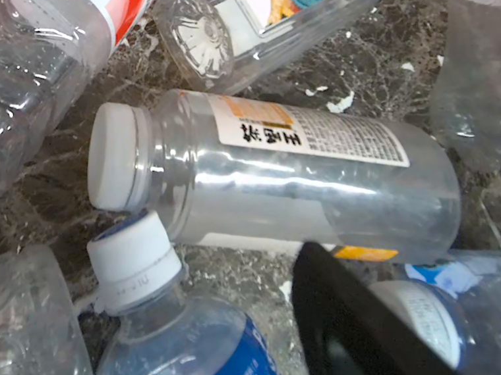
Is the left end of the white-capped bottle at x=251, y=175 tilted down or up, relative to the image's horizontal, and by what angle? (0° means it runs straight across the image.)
9° up.
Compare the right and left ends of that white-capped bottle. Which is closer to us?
Left.
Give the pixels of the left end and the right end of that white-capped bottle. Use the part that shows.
x=89, y=149 and x=461, y=209
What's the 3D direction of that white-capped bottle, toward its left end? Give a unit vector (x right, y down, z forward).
x=-0.91, y=-0.08, z=-0.42
